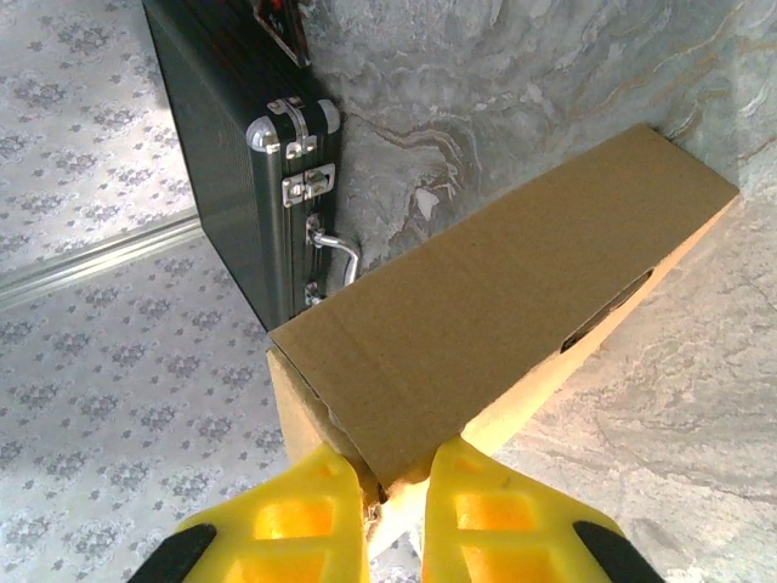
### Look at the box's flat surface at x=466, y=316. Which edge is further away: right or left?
Right

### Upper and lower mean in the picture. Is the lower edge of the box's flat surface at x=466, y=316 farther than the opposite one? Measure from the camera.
No

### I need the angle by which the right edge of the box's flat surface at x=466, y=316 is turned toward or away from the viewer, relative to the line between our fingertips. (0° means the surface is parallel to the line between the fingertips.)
Away by 6 deg

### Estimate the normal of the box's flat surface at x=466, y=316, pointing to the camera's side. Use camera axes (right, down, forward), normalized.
(0.08, -0.61, -0.79)

